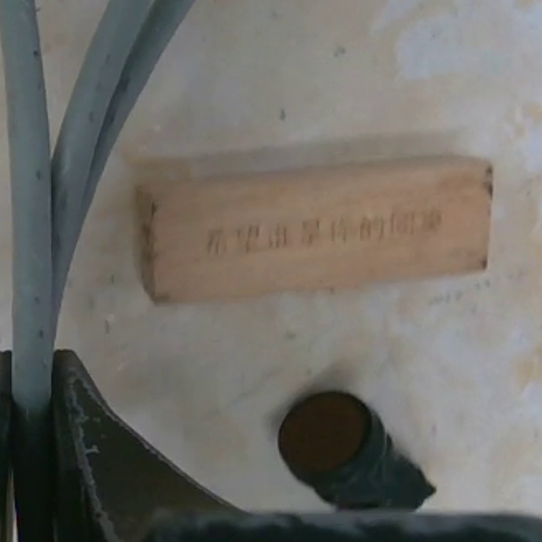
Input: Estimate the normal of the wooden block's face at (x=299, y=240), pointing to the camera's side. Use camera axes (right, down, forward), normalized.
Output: [0.35, 0.21, -0.91]
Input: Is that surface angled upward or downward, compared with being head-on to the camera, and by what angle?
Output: down by 11 degrees
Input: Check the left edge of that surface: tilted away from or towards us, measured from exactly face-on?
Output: towards
